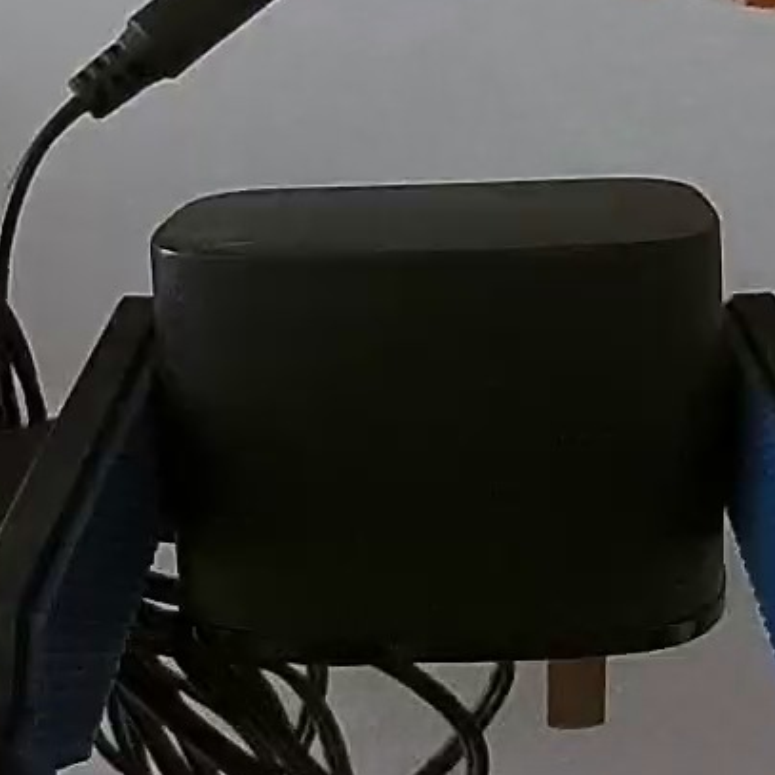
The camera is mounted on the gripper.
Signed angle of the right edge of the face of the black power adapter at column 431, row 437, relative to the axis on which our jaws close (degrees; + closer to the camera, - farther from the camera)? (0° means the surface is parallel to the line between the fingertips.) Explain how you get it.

Normal (right, down, forward): x=-0.10, y=0.16, z=-0.98
Line between the fingertips: x=1.00, y=0.01, z=-0.05
Result: 3

